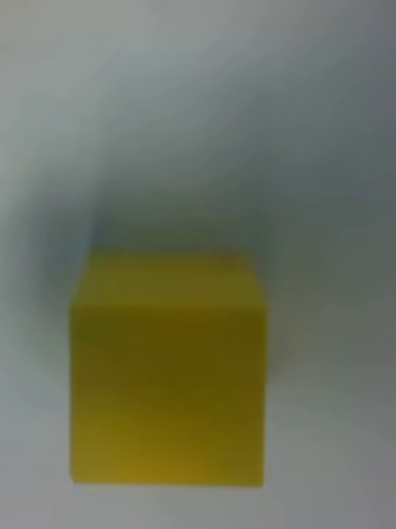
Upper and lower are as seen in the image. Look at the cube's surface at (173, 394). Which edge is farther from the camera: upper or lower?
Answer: lower
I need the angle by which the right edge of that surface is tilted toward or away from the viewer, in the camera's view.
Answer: away by 2°
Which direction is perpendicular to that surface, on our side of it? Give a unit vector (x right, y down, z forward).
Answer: [0.06, 0.19, -0.98]
